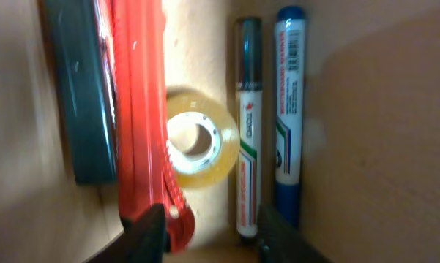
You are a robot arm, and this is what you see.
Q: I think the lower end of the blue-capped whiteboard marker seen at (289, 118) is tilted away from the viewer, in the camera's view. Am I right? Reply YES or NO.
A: YES
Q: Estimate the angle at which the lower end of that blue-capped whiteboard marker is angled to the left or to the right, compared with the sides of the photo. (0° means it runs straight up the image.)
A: 0 degrees.
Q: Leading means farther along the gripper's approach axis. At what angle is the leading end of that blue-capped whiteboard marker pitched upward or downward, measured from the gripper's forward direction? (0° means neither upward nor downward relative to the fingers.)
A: Up by 74 degrees.
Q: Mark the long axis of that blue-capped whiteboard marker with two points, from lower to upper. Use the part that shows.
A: (288, 225) and (289, 6)
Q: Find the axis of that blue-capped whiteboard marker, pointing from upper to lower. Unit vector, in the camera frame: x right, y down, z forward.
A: (0.04, 0.98, 0.17)
